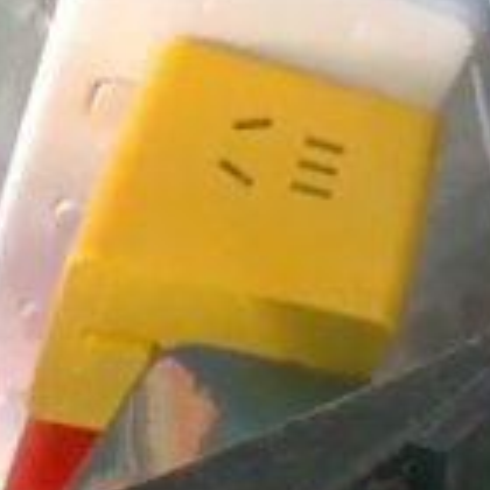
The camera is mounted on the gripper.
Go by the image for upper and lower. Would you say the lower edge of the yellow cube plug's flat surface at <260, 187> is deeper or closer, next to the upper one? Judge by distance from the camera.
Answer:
closer
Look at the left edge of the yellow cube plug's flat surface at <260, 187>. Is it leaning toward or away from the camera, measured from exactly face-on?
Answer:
toward the camera
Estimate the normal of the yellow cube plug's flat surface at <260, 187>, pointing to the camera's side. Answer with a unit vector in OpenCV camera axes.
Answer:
x=0.18, y=-0.43, z=-0.88
